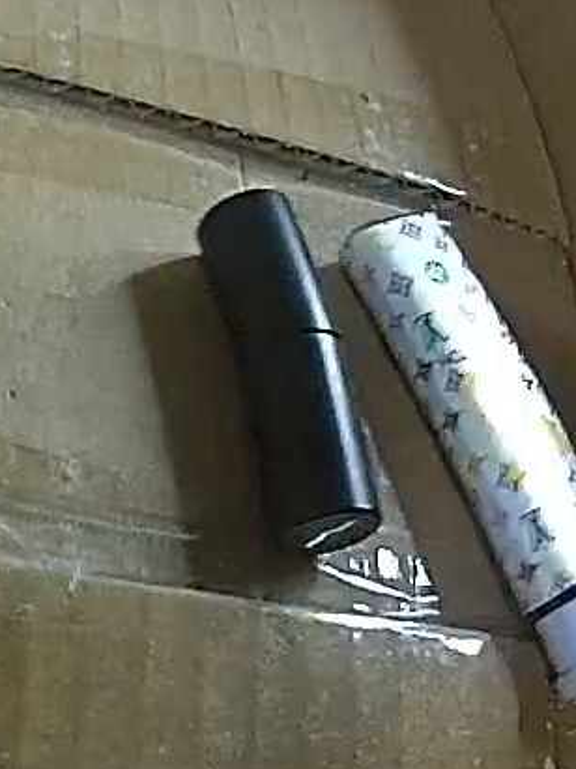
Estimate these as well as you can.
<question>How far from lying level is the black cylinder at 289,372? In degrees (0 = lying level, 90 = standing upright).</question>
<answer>1 degree</answer>
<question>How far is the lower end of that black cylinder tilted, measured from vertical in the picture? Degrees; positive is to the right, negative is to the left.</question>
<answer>13</answer>
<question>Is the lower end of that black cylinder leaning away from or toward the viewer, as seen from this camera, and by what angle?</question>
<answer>toward the viewer by 28 degrees</answer>
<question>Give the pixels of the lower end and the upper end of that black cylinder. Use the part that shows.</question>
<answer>325,555 and 241,191</answer>
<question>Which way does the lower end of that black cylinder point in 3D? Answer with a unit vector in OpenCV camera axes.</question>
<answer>x=0.21, y=0.87, z=-0.44</answer>
